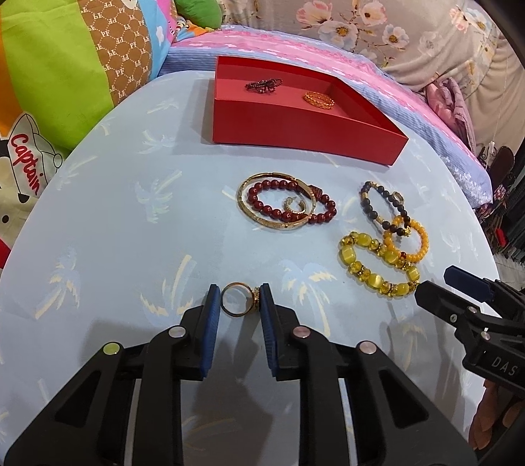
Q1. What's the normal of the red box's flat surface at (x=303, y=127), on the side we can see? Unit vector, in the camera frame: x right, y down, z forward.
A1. (0.14, 0.85, -0.50)

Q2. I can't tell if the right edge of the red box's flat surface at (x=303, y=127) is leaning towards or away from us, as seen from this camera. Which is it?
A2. Away from us

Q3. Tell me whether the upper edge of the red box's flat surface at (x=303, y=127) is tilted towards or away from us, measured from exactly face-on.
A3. Towards us

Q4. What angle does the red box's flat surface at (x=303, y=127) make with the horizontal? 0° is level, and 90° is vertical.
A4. 89°

